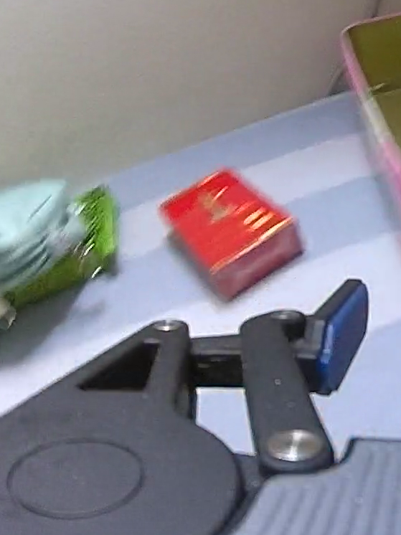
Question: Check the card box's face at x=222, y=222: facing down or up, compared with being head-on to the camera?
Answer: up

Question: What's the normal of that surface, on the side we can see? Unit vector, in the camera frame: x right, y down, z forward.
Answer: (-0.36, -0.69, -0.62)

